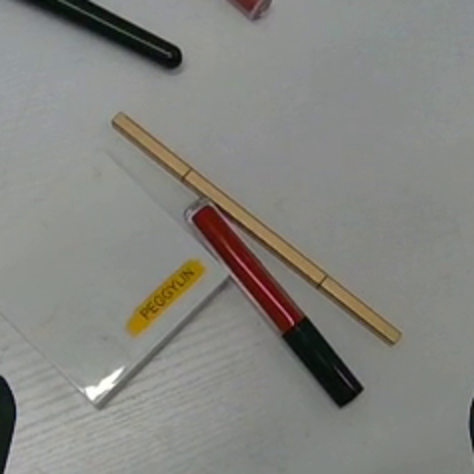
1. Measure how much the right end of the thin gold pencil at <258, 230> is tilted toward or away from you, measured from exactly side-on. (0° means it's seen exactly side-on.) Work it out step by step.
Ends: right <397, 340>; left <114, 117>
Axis, left to right (right, down, forward): x=0.78, y=0.61, z=-0.12
Result: Toward by 6 degrees
